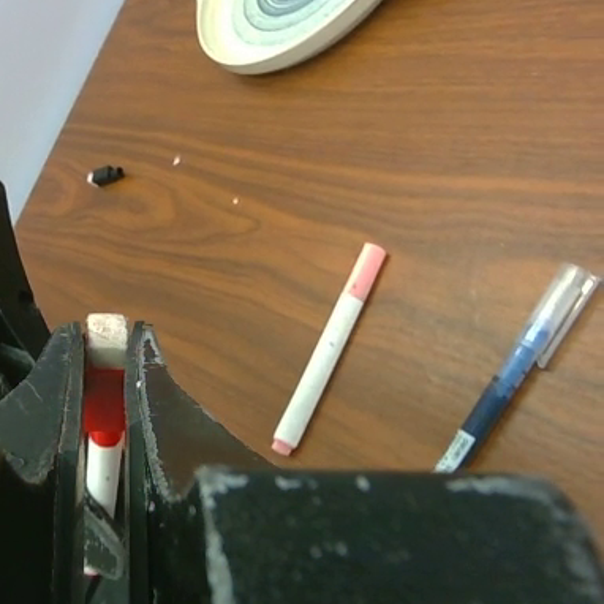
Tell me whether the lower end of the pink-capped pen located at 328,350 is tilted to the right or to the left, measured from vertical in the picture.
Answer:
To the left.
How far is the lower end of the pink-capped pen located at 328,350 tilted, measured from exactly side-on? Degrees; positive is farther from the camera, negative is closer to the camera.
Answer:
-1
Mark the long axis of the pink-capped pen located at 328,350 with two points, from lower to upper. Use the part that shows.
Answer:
279,453 and 376,245
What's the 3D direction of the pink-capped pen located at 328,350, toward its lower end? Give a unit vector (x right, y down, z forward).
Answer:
x=-0.41, y=0.91, z=-0.07
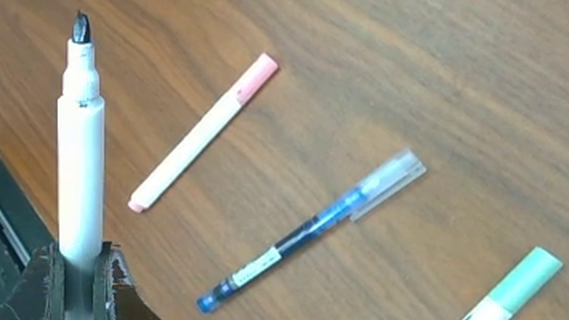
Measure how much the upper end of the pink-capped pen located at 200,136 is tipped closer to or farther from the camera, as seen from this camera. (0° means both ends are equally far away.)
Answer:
11 deg closer to the camera.
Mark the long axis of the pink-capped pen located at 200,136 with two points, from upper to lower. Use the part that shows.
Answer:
272,58 and 132,210
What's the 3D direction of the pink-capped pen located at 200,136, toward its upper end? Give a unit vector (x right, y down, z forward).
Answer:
x=0.68, y=-0.72, z=-0.13
